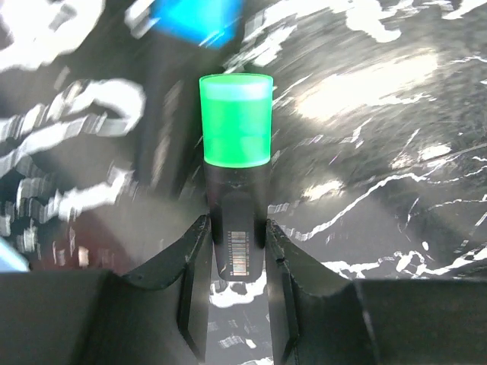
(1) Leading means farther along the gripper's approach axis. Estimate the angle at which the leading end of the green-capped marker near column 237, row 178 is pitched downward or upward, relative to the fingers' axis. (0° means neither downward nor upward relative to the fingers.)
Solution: up by 71 deg
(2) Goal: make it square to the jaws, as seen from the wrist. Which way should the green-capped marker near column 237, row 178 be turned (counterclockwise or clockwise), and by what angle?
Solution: turn it CW by 1 deg
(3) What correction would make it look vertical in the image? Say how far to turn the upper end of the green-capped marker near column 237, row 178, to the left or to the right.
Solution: turn it right by 1 deg
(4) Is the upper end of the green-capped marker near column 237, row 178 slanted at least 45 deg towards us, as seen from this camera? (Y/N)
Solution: N
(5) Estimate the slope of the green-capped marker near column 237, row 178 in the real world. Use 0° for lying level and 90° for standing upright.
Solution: 0 deg
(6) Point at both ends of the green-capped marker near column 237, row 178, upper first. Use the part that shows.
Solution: column 235, row 73 and column 240, row 281
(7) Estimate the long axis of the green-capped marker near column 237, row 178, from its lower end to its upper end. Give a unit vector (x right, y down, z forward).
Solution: (-0.01, -0.86, -0.51)
